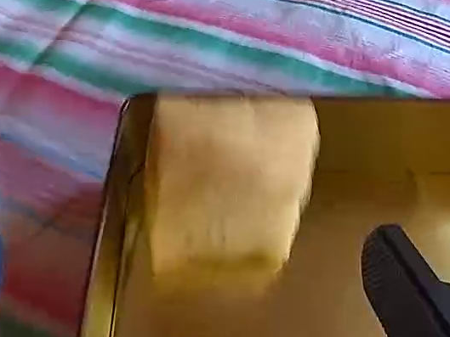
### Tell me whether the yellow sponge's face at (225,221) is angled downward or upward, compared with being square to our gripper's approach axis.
downward

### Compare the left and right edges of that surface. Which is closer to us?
the left edge

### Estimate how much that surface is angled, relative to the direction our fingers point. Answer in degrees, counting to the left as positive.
-2

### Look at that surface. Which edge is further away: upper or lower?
the lower edge

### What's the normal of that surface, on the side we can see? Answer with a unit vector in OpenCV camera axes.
(0.10, 0.70, -0.71)

